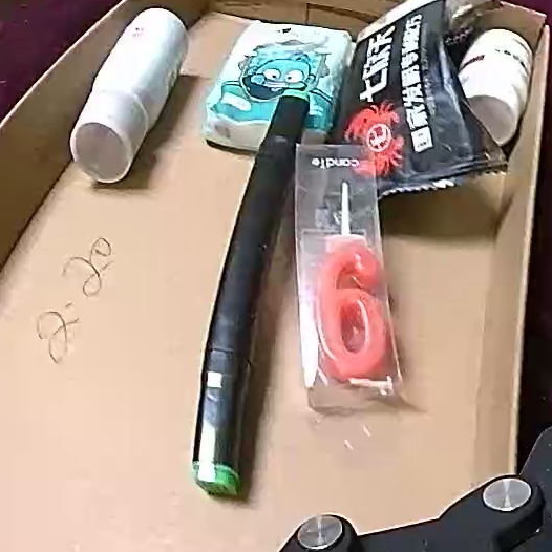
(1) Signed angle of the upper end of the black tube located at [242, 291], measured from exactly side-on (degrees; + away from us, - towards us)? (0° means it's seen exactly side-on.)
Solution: 32
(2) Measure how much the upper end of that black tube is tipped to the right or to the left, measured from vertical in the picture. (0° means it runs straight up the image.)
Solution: To the right by 10°
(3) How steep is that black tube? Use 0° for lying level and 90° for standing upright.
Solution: 7°
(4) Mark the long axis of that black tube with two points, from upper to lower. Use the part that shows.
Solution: [295, 89] and [223, 499]
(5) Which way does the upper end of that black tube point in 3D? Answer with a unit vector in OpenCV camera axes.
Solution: x=0.17, y=-0.84, z=0.51
